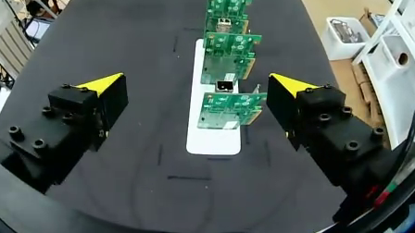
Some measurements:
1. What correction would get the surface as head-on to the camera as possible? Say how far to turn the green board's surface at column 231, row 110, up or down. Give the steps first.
Normal (right, down, forward): x=-0.01, y=0.94, z=-0.34
Result: Turn it up by 68 degrees.
